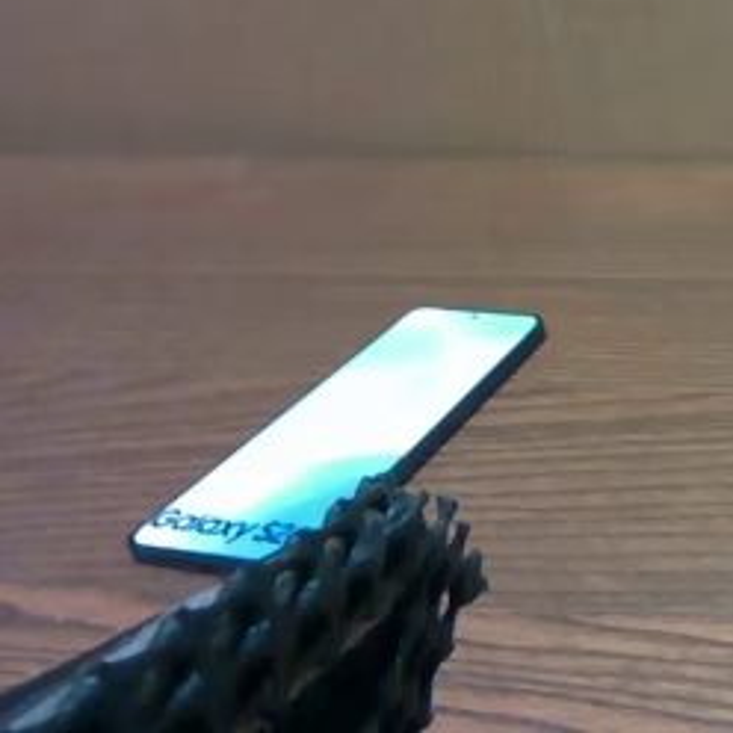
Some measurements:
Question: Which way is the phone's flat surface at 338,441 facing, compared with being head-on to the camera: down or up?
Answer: Up.

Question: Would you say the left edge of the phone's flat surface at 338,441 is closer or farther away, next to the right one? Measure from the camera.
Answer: Farther away.

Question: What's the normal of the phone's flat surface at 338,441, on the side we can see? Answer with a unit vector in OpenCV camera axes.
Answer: [-0.30, -0.82, -0.48]

